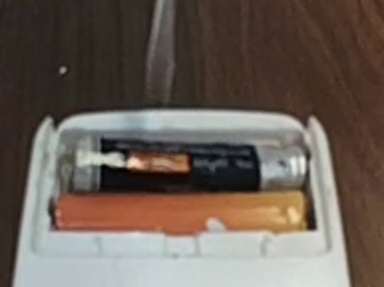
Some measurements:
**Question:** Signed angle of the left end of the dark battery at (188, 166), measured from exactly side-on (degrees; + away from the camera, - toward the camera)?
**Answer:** 0

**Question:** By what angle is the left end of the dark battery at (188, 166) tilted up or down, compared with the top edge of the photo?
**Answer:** 2° up

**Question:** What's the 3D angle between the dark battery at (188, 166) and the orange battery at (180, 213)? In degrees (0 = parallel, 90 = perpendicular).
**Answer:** 5°

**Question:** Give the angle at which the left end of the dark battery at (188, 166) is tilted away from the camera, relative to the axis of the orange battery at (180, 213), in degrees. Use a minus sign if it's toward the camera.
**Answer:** 4

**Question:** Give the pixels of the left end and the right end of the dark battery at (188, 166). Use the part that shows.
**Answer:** (69, 162) and (307, 169)

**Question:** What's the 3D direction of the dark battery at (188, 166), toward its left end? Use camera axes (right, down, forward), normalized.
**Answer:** (-1.00, -0.03, -0.01)

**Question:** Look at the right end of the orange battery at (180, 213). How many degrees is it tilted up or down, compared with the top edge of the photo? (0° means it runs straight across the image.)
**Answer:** 1° up

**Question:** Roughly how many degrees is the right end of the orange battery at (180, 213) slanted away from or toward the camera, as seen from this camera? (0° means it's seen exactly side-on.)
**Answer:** 4° away from the camera

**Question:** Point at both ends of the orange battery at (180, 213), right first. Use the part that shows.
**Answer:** (305, 211) and (54, 213)

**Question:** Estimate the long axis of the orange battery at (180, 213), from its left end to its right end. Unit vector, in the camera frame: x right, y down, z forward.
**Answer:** (1.00, 0.00, 0.08)

